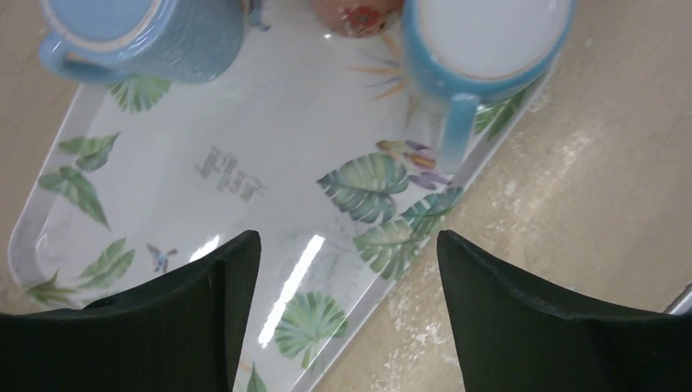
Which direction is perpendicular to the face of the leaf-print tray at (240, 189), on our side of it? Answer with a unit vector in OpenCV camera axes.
x=-0.18, y=0.12, z=-0.98

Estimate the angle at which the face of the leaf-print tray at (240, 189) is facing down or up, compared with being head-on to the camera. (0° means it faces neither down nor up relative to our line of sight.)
down by 7°

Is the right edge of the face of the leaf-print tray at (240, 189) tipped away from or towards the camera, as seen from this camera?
towards

